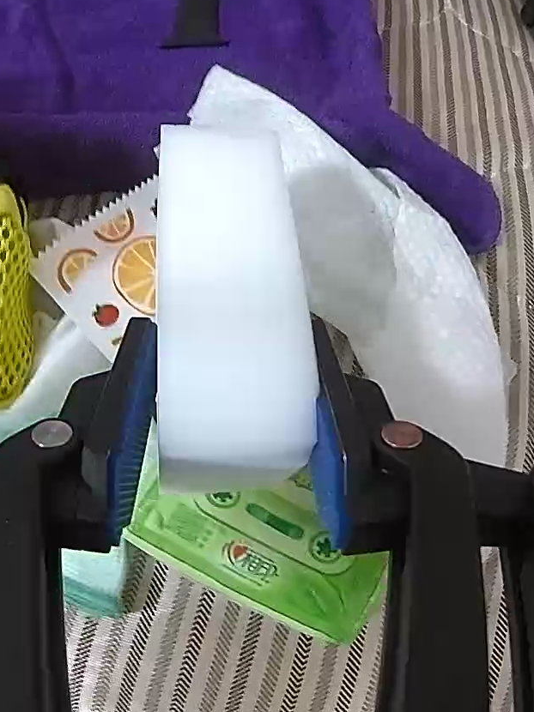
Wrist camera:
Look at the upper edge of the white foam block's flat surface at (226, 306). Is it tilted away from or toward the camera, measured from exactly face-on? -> away from the camera
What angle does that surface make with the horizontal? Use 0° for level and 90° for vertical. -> 2 degrees
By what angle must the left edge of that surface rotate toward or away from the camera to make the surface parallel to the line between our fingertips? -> turn it toward the camera by 2 degrees
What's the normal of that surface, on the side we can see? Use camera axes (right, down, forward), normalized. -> [0.04, -0.25, -0.97]
